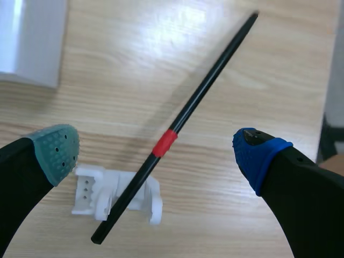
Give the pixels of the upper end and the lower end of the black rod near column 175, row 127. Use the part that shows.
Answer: column 257, row 11 and column 94, row 243
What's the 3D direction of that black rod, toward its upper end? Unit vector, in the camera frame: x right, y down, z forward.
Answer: x=0.57, y=-0.80, z=0.18
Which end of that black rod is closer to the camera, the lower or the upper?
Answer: lower
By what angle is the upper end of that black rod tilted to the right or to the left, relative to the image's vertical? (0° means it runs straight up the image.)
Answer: right by 35 deg
